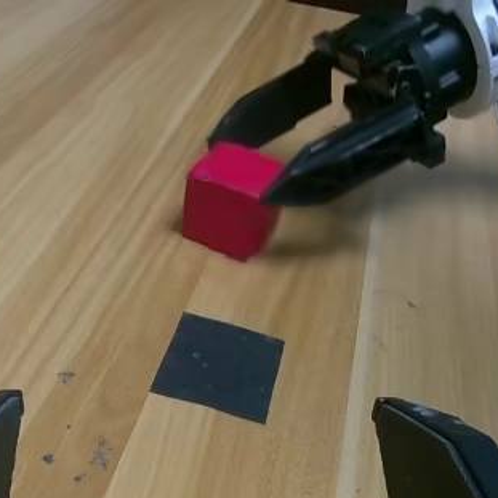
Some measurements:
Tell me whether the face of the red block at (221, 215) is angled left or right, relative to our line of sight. left
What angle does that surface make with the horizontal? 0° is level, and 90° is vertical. 87 deg
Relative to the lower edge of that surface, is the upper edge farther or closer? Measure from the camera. closer
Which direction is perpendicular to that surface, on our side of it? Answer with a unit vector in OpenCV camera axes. [-0.43, 0.47, -0.77]
